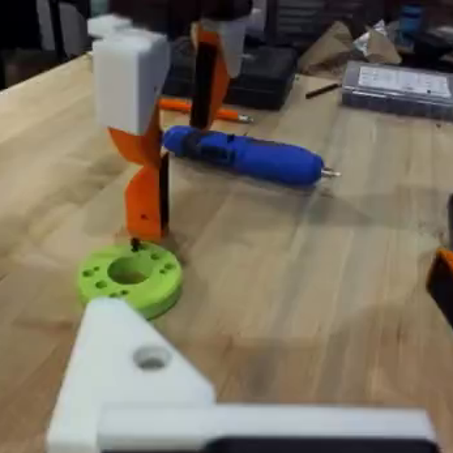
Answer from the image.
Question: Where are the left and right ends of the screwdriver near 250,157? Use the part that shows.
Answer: 163,137 and 339,177

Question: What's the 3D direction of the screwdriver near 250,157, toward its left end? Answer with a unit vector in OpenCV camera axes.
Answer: x=-0.91, y=-0.26, z=0.32

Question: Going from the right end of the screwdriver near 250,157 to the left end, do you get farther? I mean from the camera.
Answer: Yes.

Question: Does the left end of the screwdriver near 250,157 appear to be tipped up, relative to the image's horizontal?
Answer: Yes.

